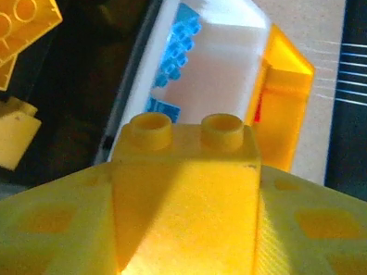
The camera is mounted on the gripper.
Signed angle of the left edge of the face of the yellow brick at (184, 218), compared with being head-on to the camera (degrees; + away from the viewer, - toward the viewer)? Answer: -1
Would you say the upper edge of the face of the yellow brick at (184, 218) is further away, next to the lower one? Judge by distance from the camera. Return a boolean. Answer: False
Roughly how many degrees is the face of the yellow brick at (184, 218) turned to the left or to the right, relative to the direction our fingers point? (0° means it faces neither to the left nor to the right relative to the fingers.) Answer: Right by 1 degree
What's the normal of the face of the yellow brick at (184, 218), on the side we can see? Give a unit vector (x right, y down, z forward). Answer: [0.01, 0.42, -0.91]
